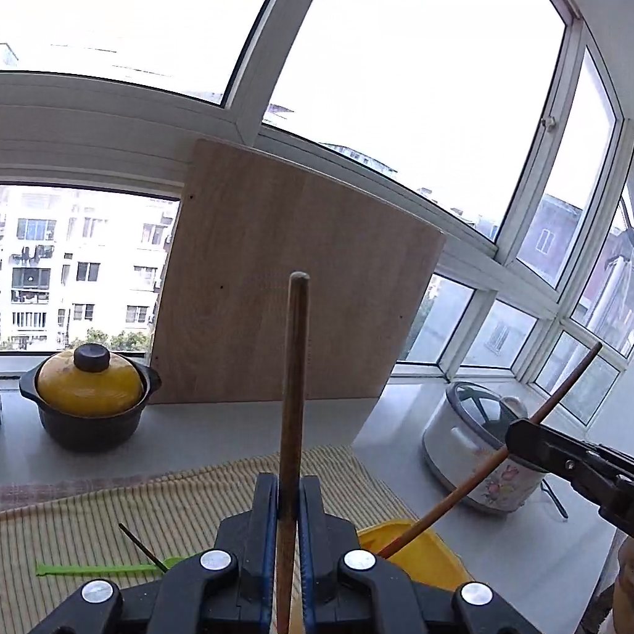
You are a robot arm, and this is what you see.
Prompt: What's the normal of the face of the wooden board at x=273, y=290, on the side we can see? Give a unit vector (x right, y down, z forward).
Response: x=0.55, y=0.39, z=-0.74

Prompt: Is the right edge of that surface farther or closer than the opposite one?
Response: Farther

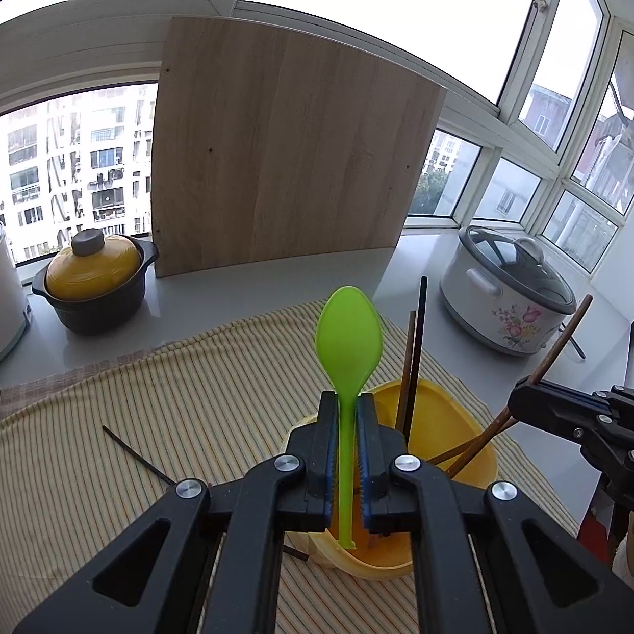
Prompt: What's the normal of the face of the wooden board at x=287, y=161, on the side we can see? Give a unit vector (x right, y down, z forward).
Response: x=0.51, y=0.60, z=-0.62

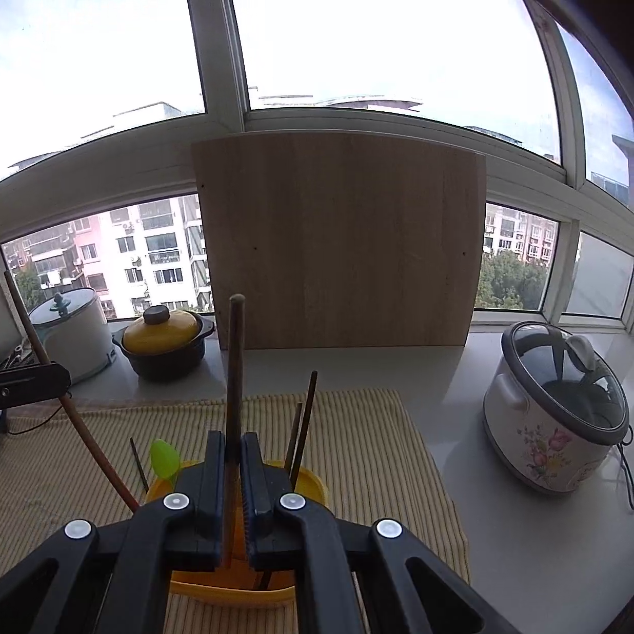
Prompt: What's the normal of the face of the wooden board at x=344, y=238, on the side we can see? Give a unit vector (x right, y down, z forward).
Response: x=0.11, y=0.42, z=-0.90

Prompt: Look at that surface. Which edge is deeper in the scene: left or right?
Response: Right

